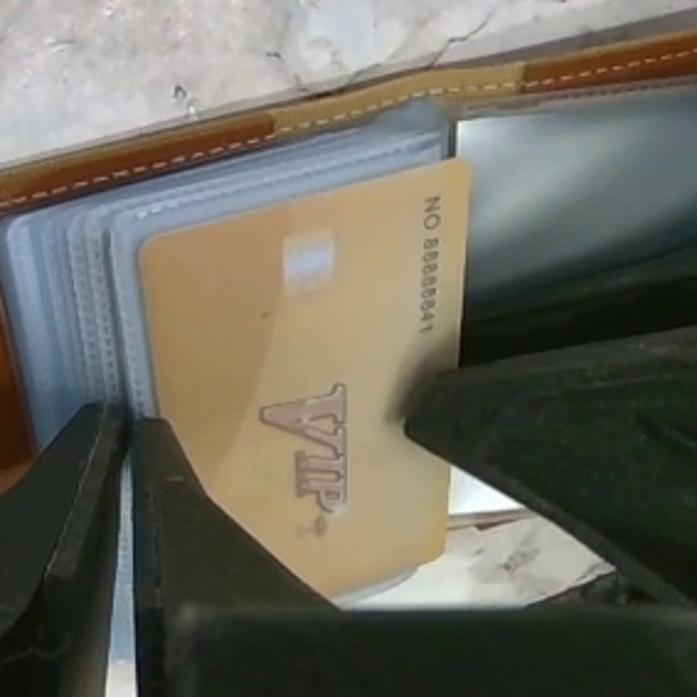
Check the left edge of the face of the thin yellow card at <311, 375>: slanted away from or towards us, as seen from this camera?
Towards.
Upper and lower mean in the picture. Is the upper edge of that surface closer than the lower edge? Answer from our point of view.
Yep.
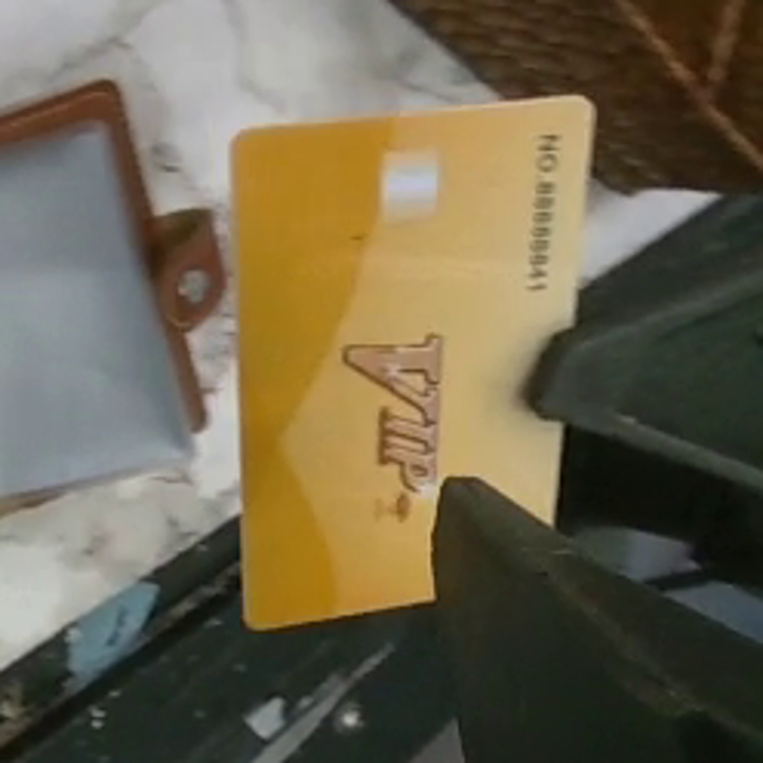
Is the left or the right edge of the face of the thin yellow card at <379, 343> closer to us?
Left.
